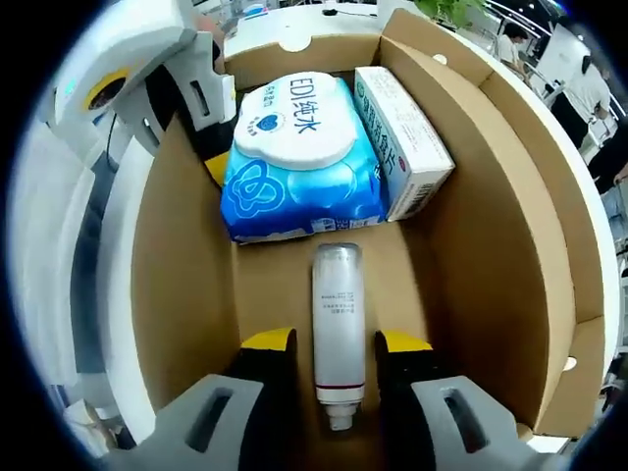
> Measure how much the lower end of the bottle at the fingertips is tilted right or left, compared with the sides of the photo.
0°
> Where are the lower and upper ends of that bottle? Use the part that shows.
(338, 431) and (337, 243)
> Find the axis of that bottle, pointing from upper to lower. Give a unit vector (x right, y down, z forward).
[-0.01, 0.96, -0.29]
